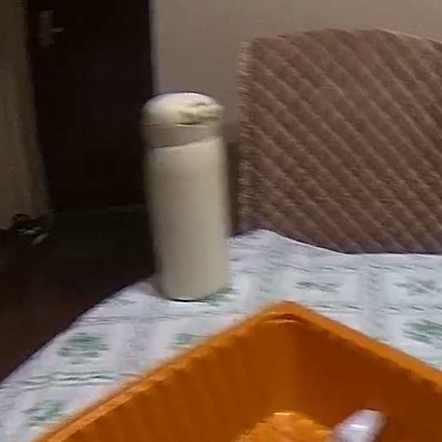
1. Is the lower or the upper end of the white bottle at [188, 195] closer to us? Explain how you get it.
Ends: upper [179, 90]; lower [201, 301]
Axis, lower to upper (right, down, forward): (-0.11, -0.94, -0.33)
Result: the upper end
